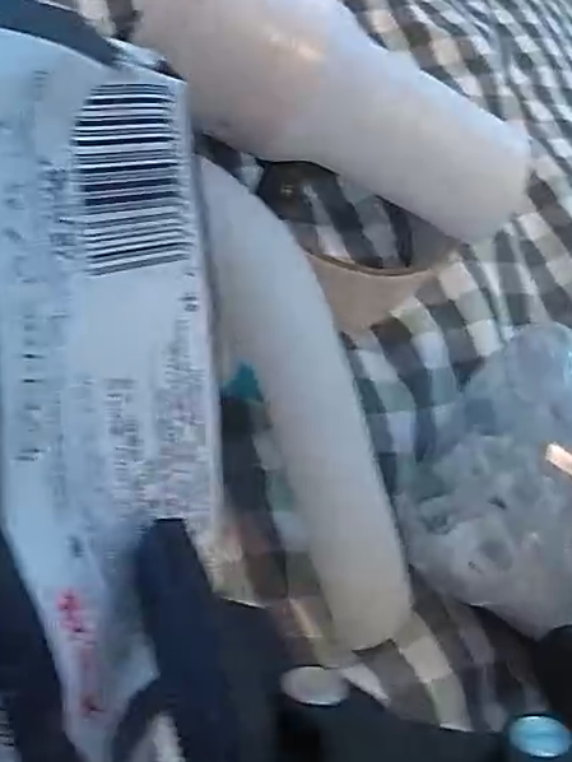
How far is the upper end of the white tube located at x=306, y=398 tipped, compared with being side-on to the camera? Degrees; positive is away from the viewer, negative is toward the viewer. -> -6
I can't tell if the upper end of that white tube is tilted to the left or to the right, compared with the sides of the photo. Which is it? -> To the left.
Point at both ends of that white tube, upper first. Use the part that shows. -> x=209, y=160 and x=384, y=642
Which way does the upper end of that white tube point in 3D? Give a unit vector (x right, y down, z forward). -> (-0.36, -0.93, -0.06)
